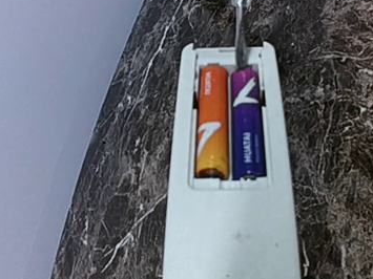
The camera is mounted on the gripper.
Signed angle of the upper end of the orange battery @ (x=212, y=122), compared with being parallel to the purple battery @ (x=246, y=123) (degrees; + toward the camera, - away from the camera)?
-1

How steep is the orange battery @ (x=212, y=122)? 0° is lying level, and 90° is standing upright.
2°

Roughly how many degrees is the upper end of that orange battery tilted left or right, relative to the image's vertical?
Left by 1°

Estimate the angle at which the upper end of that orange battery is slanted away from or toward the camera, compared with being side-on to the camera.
Away by 38°

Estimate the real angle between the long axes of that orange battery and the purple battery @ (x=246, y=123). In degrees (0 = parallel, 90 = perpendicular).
2°

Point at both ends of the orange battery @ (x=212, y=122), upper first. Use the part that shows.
(x=211, y=66) and (x=213, y=178)

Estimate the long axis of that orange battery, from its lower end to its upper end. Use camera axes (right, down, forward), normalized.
[0.03, -0.83, 0.56]

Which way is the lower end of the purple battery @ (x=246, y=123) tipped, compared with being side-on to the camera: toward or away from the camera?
Toward

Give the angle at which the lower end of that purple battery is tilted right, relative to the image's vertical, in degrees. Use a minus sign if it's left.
3

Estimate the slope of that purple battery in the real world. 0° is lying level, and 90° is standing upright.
3°

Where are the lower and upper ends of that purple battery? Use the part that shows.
(x=249, y=179) and (x=243, y=67)

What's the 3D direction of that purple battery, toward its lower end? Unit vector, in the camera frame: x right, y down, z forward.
[-0.05, 0.83, -0.55]

